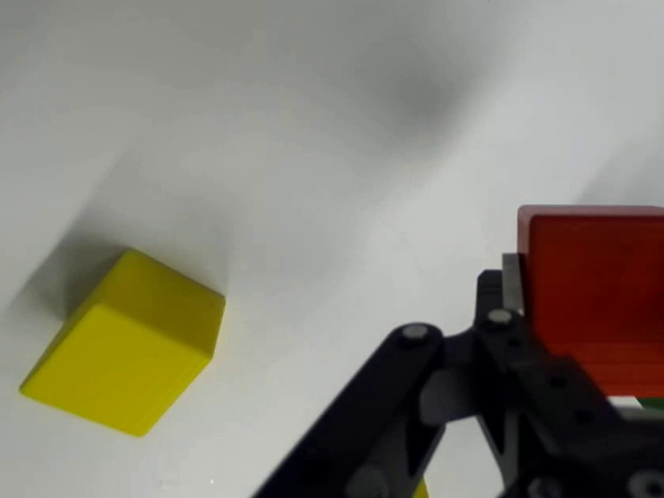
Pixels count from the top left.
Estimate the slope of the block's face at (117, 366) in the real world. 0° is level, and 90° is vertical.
1°.

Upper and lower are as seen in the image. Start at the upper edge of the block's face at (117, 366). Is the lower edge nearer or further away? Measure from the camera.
Further away.

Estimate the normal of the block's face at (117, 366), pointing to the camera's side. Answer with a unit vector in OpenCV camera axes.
(0.08, 0.42, -0.90)

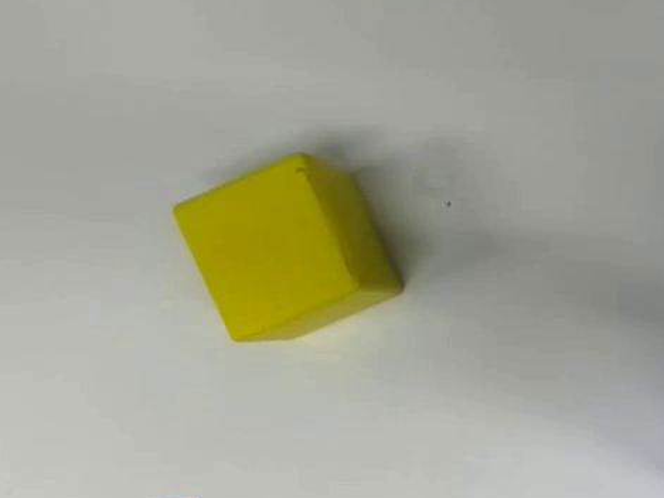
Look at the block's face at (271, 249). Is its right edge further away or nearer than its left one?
Nearer.

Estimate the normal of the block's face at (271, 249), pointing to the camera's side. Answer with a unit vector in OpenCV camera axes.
(-0.31, -0.01, -0.95)

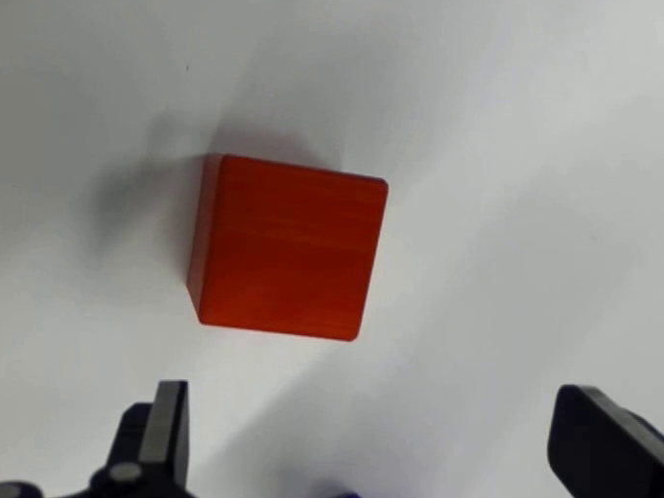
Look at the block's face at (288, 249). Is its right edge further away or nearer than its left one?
Further away.

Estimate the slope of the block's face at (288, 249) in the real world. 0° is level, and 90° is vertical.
2°.

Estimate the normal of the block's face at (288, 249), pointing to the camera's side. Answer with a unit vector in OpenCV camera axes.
(0.26, 0.21, -0.94)

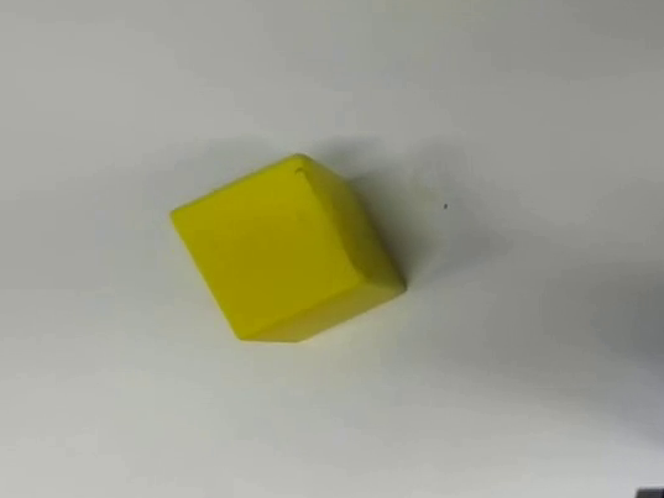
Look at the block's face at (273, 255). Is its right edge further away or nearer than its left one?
Nearer.

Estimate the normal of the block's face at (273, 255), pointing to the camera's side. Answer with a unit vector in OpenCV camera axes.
(-0.30, -0.07, -0.95)

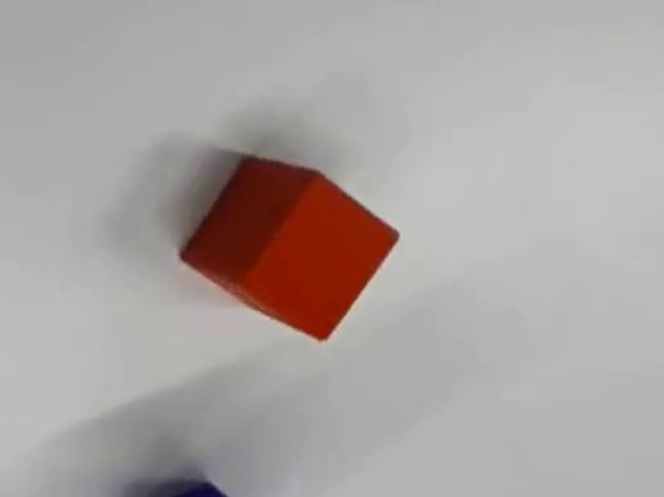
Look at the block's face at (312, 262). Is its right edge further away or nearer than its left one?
Further away.

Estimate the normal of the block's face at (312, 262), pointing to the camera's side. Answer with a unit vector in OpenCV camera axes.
(0.50, 0.29, -0.82)

